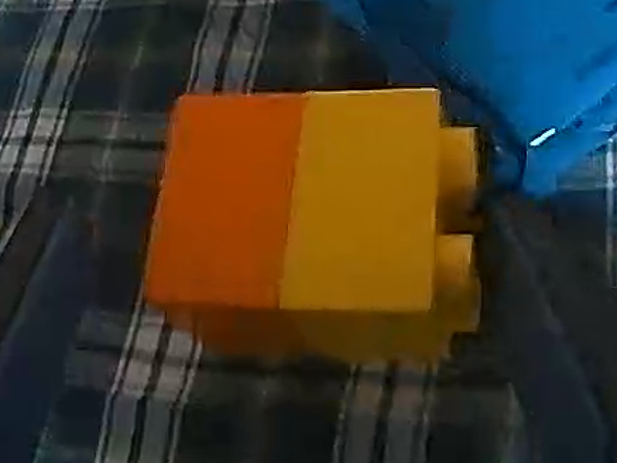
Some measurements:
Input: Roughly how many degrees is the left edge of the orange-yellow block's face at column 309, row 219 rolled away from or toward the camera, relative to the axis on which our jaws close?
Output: 12° away from the camera.
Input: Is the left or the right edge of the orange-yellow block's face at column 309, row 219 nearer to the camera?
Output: The right edge.
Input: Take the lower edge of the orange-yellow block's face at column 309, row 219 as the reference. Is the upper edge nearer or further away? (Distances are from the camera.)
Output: Further away.
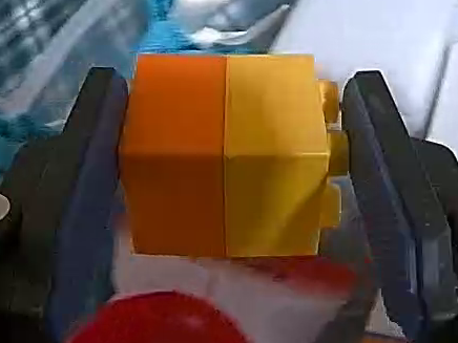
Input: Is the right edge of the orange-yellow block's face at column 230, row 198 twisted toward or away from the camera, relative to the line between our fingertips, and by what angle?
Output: 0°.
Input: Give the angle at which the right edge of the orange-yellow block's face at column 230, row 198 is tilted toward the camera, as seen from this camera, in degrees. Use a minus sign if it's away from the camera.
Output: 1
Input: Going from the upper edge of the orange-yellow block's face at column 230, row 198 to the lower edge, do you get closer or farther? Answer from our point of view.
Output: Farther.
